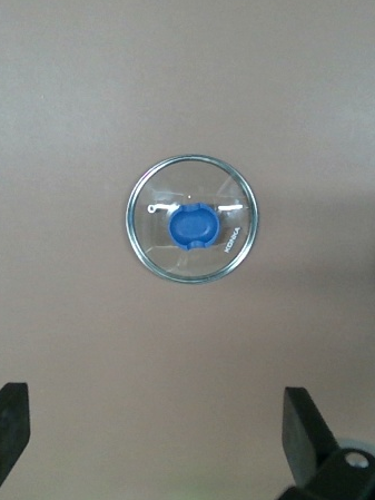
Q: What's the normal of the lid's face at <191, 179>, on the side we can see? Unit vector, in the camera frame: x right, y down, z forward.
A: x=0.01, y=0.21, z=-0.98
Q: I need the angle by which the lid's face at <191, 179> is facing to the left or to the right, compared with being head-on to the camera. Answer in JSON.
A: {"direction": "right", "degrees": 1}
